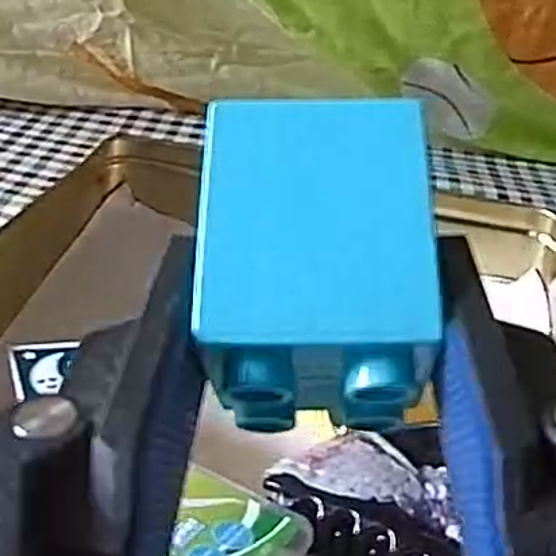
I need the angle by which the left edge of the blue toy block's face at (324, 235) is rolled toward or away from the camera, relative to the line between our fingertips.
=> 2° away
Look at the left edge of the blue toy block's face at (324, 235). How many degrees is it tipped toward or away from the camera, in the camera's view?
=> 1° away
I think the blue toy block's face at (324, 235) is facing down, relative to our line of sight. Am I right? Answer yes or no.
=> no
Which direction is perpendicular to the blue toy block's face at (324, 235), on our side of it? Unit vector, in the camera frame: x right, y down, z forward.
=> [-0.06, -0.41, -0.91]
